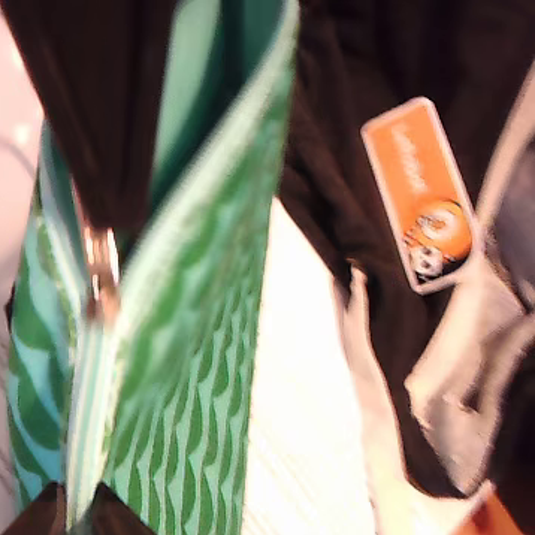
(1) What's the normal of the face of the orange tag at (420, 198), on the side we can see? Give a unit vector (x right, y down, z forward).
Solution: (-0.35, -0.25, -0.90)
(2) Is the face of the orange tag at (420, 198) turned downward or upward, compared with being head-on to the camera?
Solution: Up
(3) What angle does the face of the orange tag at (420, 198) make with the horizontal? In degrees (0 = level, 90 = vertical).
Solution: 56°
